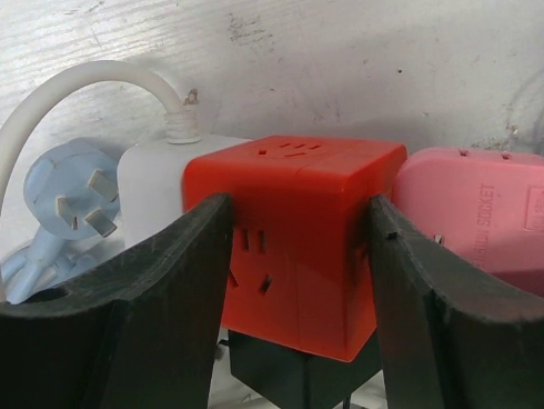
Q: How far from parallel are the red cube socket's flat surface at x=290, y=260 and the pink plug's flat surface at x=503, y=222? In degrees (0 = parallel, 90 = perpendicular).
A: 18 degrees
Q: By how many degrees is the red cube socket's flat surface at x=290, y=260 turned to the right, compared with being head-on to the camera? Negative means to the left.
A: -34
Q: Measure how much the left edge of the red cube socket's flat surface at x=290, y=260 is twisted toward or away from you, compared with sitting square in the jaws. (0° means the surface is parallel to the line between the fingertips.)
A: away by 28 degrees
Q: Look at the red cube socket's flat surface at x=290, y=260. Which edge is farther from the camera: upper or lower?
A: lower
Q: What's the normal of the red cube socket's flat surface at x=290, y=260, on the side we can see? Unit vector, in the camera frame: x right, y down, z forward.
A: [-0.55, 0.27, -0.79]
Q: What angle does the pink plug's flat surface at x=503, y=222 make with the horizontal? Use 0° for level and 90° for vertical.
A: 23 degrees
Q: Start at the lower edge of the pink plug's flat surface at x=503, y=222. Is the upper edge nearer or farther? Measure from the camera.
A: nearer
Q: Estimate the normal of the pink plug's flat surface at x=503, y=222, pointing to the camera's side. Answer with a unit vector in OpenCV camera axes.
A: [-0.27, 0.30, -0.91]
